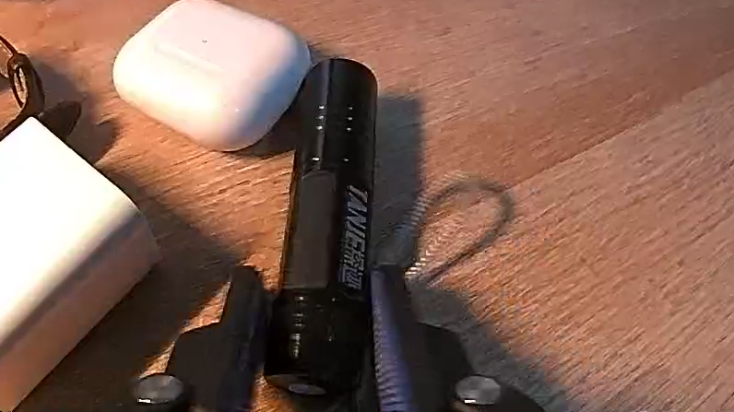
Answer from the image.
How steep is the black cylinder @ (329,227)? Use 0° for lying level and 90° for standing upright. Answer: 1°
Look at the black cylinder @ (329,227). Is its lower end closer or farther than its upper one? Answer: Closer
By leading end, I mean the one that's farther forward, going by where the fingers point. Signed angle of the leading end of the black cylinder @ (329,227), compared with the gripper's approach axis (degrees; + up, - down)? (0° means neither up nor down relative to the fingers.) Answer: 37
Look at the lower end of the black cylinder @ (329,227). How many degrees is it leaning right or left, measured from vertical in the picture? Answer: Left by 4°
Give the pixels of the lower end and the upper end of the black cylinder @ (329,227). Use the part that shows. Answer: (316,396) and (341,58)
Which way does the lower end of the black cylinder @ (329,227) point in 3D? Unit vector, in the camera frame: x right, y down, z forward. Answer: x=-0.03, y=0.86, z=-0.52
